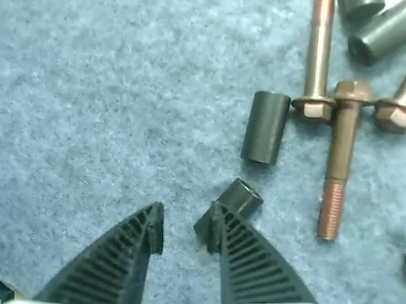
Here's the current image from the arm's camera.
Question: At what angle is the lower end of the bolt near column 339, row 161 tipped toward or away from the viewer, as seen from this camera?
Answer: 1° away

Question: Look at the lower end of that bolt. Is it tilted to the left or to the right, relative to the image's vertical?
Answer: Left

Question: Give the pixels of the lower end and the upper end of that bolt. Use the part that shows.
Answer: column 325, row 239 and column 354, row 79

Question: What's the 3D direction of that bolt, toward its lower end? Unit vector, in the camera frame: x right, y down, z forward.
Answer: x=-0.15, y=0.99, z=0.06

